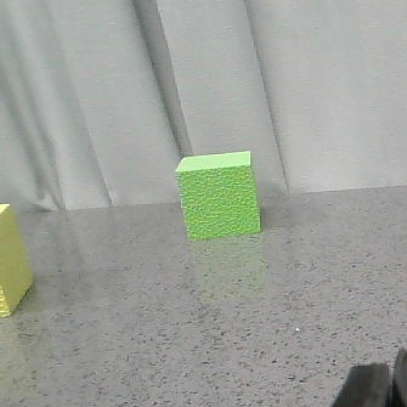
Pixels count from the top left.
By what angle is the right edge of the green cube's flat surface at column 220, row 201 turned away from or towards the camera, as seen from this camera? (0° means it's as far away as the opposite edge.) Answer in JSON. {"direction": "towards", "degrees": 1}
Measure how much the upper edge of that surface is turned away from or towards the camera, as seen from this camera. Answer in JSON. {"direction": "towards", "degrees": 18}
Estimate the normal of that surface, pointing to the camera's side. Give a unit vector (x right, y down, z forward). [-0.05, 0.31, -0.95]
